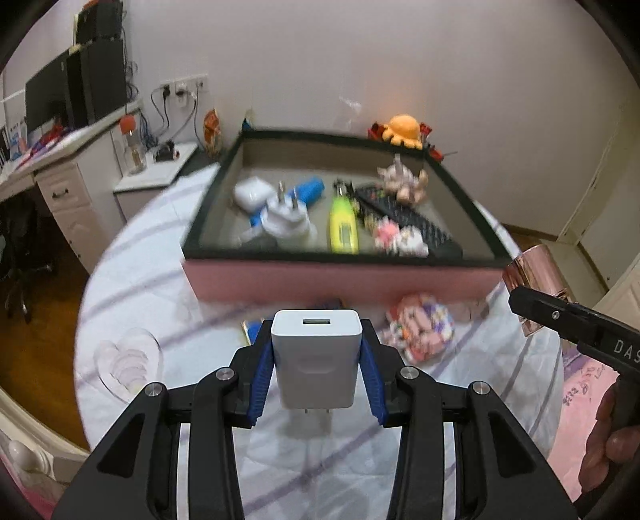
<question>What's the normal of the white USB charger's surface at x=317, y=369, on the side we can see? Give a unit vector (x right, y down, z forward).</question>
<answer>[0.04, 0.24, -0.97]</answer>
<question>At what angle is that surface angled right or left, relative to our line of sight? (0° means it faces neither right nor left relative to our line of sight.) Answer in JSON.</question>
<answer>{"direction": "right", "degrees": 3}</answer>
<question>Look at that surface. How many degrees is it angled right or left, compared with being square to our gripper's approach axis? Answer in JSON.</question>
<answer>{"direction": "right", "degrees": 1}</answer>
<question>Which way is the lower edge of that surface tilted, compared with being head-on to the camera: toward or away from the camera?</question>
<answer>Away</answer>
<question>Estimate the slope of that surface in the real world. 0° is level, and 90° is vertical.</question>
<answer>56°</answer>
